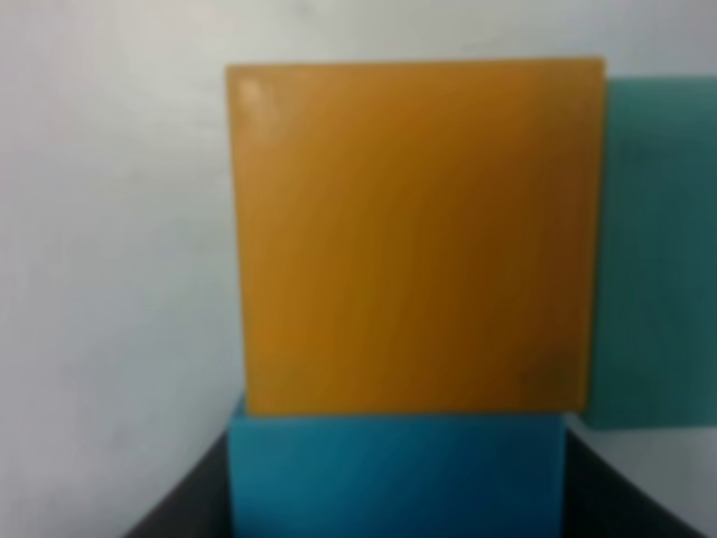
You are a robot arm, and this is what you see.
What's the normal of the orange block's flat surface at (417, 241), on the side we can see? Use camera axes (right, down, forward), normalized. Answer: x=0.01, y=0.21, z=-0.98
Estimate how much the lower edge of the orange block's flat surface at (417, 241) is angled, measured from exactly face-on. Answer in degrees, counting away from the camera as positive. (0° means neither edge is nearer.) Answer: 10
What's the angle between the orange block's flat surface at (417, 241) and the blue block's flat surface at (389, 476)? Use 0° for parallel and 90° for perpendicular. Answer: 2°.
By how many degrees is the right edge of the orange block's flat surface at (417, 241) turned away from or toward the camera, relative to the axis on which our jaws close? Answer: Toward by 1°.
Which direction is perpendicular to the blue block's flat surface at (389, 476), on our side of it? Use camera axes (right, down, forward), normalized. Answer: x=0.00, y=0.18, z=-0.98
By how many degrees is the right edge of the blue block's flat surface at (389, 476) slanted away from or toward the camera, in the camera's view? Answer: Away by 2°.
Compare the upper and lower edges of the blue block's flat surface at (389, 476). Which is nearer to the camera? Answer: Upper.
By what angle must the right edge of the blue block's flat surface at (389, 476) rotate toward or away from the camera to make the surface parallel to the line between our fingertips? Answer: Turn it away from the camera by 2°.
